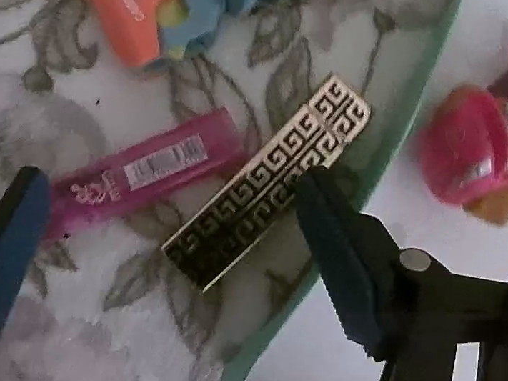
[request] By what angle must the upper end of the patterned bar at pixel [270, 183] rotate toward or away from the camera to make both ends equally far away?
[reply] turn it 5° toward the camera
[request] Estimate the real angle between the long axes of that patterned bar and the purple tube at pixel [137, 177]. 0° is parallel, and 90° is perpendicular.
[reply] 19°
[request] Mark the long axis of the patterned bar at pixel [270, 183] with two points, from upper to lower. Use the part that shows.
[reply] [353, 89] and [180, 270]
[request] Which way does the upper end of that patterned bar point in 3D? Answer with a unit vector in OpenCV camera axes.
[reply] (0.69, -0.72, 0.05)
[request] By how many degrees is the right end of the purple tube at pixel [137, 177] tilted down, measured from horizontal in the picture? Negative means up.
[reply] -24
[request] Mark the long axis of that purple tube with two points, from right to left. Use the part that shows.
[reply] [237, 130] and [36, 220]
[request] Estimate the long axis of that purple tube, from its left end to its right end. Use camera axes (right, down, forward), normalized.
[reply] (0.89, -0.45, 0.08)
